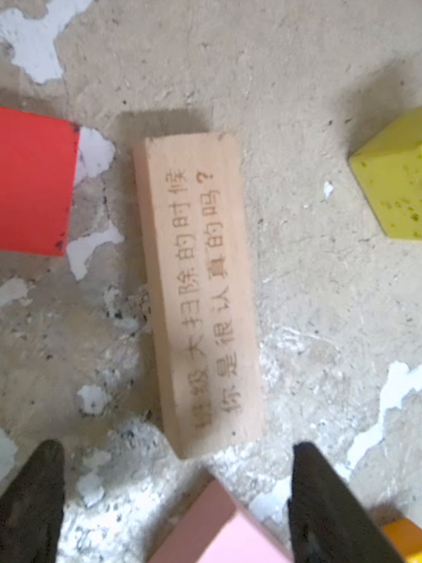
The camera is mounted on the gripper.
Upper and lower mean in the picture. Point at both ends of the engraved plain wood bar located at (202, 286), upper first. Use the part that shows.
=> (187, 134) and (219, 454)
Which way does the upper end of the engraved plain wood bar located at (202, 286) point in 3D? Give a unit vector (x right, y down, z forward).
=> [-0.10, -0.98, -0.18]
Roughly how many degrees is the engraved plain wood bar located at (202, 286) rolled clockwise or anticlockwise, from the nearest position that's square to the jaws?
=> Anticlockwise by 6°
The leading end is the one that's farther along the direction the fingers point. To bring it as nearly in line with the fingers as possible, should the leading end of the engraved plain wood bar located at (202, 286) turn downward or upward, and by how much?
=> Turn it down by 66°
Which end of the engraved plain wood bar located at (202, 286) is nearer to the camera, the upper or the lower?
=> Upper
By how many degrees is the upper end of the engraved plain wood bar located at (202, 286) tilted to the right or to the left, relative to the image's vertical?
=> Left by 6°
